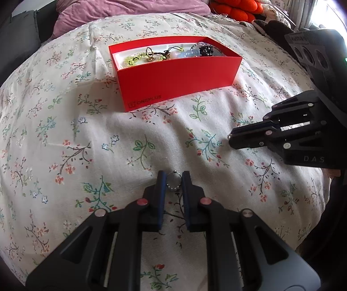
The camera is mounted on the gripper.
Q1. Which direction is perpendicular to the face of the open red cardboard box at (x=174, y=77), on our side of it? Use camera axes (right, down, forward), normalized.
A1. (0.45, 0.78, -0.43)

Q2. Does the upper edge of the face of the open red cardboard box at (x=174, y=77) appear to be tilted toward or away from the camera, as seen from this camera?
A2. Toward the camera.

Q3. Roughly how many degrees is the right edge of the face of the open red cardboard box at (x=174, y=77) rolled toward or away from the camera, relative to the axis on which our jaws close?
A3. 27 degrees away from the camera.

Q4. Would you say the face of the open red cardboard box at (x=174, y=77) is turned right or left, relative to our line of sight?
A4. Right.

